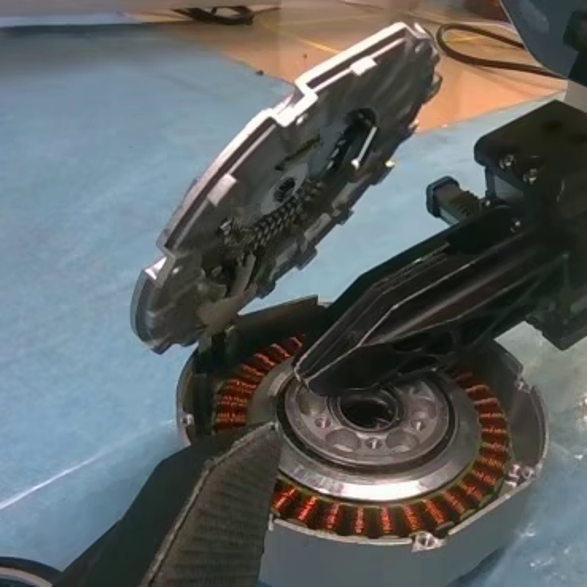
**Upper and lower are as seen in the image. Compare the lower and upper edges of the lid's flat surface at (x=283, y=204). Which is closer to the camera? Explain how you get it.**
Normal (right, down, forward): x=0.68, y=0.65, z=-0.34
Result: upper

